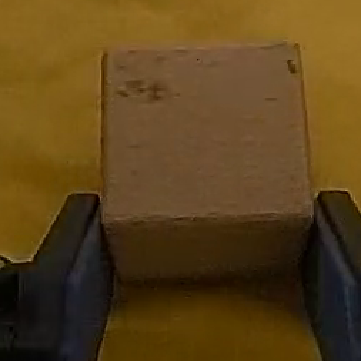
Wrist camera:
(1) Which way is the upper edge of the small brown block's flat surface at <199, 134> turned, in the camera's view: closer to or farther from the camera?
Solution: Farther from the camera
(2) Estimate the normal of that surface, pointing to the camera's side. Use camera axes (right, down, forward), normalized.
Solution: x=-0.02, y=-0.48, z=-0.87
